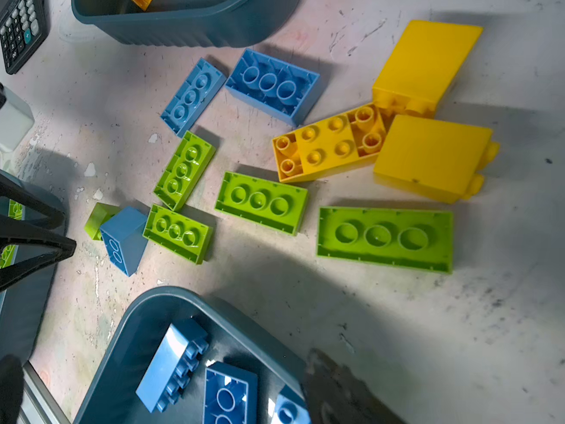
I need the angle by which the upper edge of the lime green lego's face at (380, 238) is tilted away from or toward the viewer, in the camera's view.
away by 2 deg
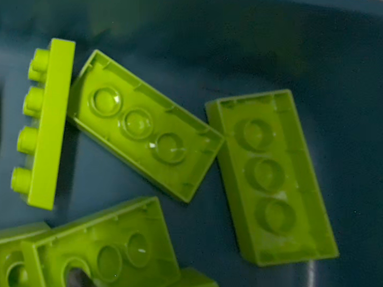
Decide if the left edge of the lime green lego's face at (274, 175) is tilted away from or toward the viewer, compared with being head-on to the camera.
toward
